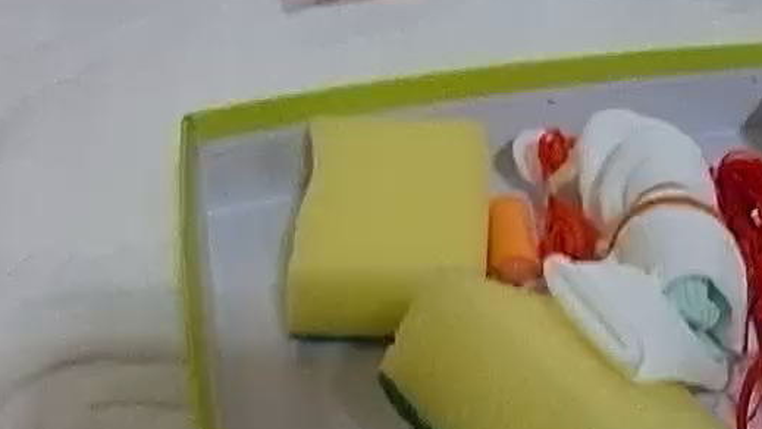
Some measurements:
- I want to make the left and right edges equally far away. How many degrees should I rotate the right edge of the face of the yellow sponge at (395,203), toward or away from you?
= Turn it away from me by 6 degrees
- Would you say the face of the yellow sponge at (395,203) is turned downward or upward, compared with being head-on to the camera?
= Upward
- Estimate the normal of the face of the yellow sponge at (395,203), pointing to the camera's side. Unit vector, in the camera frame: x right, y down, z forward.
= [-0.08, -0.72, -0.69]
